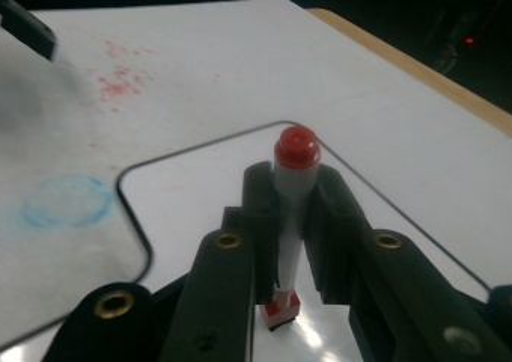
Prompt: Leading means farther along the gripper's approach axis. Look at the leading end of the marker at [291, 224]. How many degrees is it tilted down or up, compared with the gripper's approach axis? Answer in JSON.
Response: {"direction": "down", "degrees": 71}

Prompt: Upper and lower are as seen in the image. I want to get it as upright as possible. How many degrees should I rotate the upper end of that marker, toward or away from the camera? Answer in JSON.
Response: {"turn": "toward", "degrees": 5}

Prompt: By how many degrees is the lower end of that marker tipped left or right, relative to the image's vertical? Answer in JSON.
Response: {"direction": "left", "degrees": 4}

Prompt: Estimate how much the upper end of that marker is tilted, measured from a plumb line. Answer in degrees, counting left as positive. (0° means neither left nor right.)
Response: 12

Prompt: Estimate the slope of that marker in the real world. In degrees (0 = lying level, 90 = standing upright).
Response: 77 deg

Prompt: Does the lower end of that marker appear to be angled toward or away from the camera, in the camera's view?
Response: away

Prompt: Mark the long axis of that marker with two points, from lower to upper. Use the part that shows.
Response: [284, 329] and [298, 125]

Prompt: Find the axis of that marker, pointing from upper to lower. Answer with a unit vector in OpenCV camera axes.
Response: (0.02, 0.80, 0.60)

